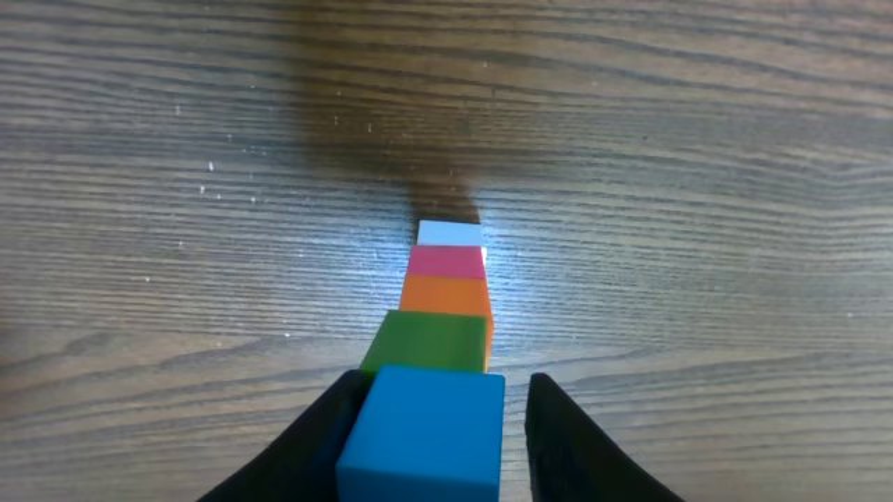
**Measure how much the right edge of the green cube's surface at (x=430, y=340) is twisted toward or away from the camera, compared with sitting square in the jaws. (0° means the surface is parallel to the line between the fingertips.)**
Away by 1°

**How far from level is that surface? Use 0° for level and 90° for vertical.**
84°

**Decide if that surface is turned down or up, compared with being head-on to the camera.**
Up

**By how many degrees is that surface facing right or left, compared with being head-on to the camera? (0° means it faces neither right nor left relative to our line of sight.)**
Right by 2°

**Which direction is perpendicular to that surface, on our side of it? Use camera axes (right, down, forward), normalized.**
x=0.04, y=-0.89, z=-0.46

